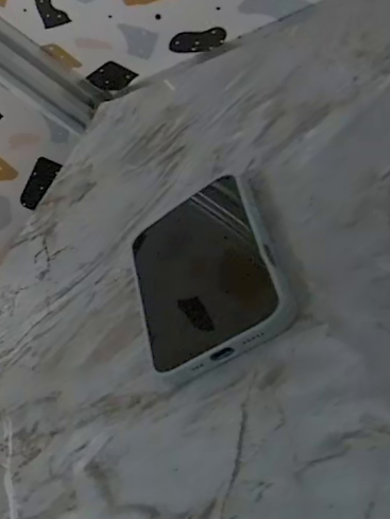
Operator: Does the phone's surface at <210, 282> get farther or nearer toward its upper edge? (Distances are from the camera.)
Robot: Farther.
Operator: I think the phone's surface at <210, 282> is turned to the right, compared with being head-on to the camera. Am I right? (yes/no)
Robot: No.
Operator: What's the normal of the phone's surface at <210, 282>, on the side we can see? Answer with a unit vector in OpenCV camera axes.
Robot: x=-0.64, y=-0.58, z=-0.51
